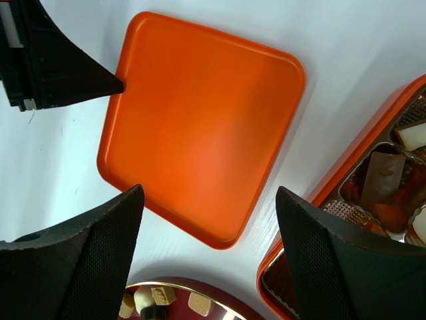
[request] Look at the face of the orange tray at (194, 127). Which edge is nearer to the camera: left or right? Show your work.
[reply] Normal (right, down, forward): [-0.43, 0.13, -0.89]
Result: Right.
